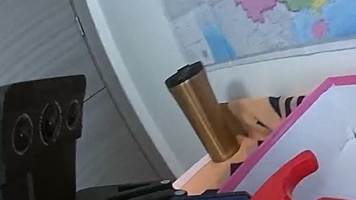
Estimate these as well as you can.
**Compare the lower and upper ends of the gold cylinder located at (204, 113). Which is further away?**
Lower

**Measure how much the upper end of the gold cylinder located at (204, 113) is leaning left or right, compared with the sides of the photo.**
28 degrees left

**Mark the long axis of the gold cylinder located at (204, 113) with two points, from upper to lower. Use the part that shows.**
(181, 68) and (229, 158)

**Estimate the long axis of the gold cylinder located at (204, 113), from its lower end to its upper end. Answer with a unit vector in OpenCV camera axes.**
x=-0.48, y=-0.85, z=-0.21

